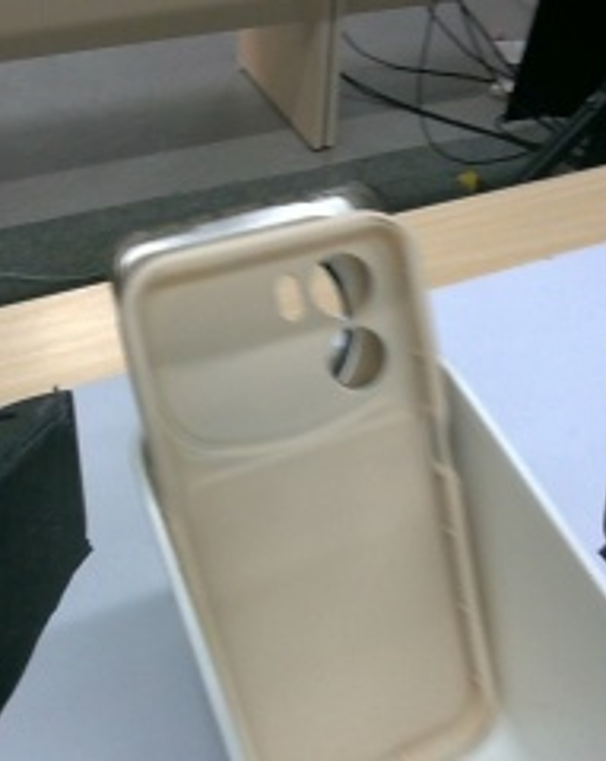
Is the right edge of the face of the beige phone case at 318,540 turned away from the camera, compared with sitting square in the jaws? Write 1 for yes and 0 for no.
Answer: 1
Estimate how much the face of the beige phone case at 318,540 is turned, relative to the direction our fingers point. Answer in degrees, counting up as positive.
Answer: 9
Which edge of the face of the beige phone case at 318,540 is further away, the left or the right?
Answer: The right edge
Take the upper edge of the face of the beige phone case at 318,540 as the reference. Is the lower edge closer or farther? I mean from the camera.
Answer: Farther
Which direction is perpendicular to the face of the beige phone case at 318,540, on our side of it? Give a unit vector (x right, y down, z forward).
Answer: x=0.31, y=0.14, z=-0.94
